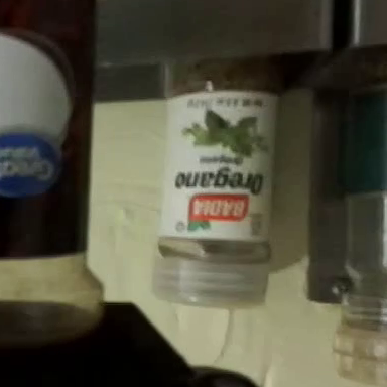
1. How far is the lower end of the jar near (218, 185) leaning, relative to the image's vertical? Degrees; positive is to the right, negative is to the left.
-3
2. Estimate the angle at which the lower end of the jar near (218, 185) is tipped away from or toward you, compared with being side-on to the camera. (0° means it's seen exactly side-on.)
0 degrees
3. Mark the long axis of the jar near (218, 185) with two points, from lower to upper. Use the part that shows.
(213, 307) and (224, 60)
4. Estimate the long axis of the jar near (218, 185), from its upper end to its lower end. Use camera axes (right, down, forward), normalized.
x=-0.02, y=1.00, z=0.01
